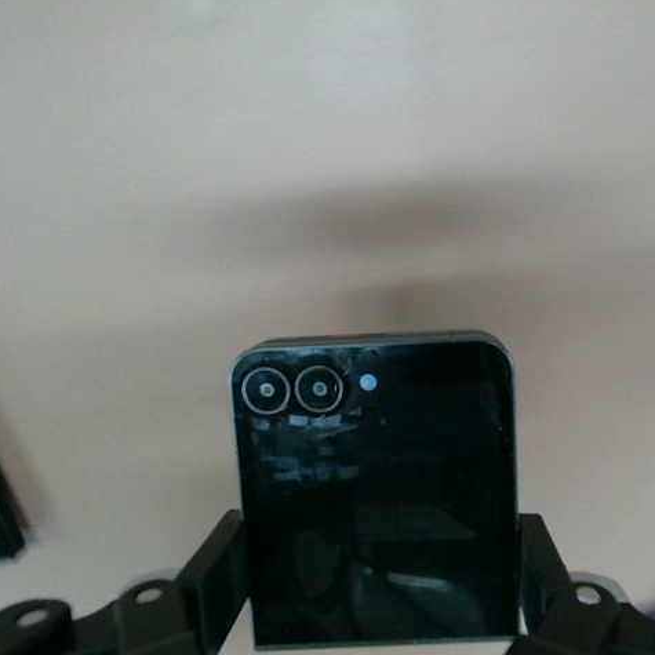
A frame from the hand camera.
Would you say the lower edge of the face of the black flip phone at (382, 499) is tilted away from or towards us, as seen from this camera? away
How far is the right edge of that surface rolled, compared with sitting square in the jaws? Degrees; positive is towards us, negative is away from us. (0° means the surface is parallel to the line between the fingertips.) 0
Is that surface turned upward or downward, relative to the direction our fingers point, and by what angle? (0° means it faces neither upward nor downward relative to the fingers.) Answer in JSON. {"direction": "down", "degrees": 3}
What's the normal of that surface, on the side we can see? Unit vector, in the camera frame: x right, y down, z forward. [-0.17, 0.13, -0.98]
